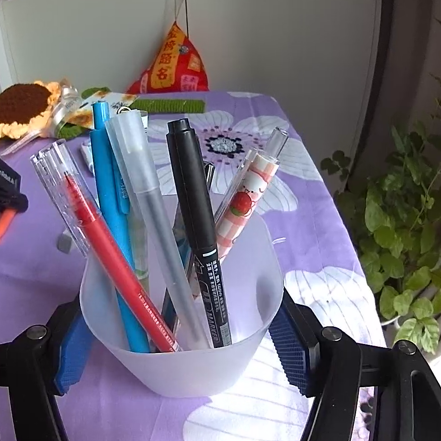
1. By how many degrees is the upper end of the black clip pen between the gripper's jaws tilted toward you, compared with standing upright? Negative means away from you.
-24
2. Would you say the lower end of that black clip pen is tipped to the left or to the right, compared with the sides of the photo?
to the right
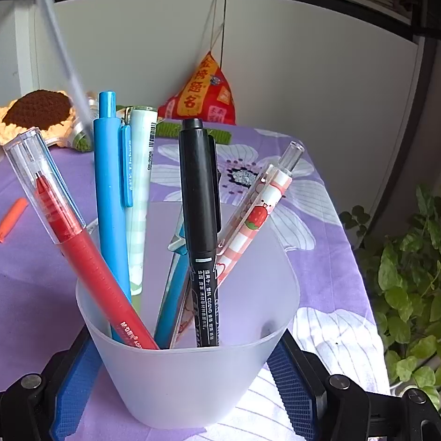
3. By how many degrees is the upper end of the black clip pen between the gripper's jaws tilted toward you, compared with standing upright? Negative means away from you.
-28
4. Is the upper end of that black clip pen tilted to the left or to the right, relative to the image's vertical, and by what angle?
3 degrees to the left
